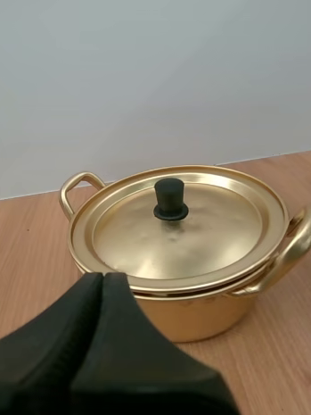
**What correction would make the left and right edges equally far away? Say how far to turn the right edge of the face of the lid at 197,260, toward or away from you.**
Turn it 6 degrees away from me

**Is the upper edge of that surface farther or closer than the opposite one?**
Farther

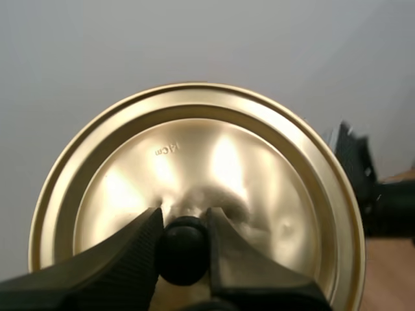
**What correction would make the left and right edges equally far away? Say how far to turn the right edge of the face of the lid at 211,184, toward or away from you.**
Turn it 3 degrees away from me

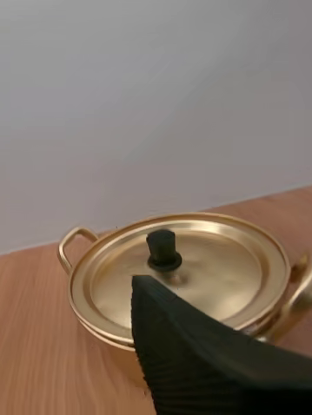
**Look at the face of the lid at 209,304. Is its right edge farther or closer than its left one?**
Closer

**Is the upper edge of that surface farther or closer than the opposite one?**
Farther

